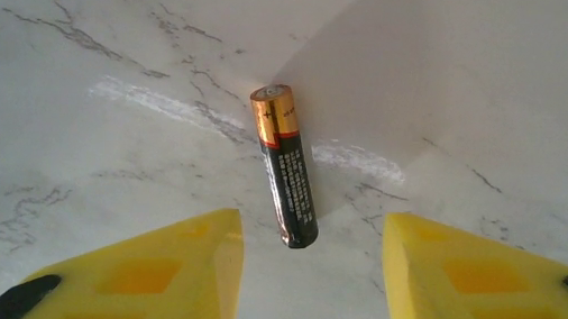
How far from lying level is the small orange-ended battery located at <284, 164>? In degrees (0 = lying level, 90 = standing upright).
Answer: 2 degrees
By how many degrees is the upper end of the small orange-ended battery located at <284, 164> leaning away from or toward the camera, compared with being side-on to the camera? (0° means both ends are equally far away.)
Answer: 30 degrees toward
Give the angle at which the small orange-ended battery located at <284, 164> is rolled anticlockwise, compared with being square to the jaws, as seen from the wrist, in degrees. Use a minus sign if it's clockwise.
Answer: 10
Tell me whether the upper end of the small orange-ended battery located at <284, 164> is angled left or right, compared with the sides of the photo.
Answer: left
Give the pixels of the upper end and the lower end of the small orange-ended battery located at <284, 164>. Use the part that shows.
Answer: <266, 85> and <303, 247>
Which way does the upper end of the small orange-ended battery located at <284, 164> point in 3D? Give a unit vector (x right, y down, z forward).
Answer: x=-0.20, y=-0.85, z=-0.48
